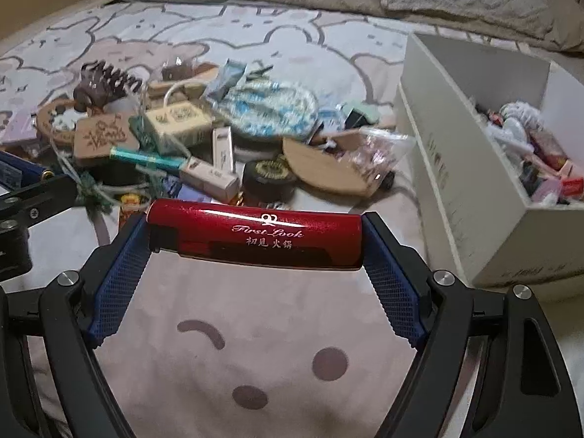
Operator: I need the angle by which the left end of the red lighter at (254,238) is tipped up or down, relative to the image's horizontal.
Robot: up by 6 degrees
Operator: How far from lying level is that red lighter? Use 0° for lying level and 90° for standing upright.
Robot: 4 degrees
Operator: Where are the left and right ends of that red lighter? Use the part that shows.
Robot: (145,222) and (363,245)
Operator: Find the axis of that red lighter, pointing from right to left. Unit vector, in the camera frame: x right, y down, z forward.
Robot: x=-0.99, y=-0.09, z=-0.09
